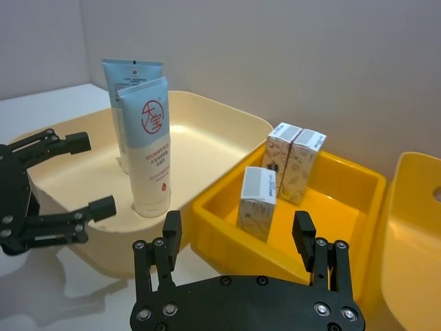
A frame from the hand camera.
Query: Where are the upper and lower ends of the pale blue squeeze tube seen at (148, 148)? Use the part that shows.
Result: (144, 76) and (151, 217)
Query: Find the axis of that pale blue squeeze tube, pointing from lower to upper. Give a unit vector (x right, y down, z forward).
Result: [0.07, -0.90, -0.43]
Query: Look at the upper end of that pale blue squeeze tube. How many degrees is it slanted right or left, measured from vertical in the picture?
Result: left by 3 deg
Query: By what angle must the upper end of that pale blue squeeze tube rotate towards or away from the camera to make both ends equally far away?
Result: turn it away from the camera by 24 deg
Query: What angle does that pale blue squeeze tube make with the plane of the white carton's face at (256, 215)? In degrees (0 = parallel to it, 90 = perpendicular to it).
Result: 6 deg
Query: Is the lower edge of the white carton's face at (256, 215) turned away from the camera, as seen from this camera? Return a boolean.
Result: true
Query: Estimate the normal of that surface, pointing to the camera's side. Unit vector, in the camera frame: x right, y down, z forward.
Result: [-0.21, 0.49, -0.84]
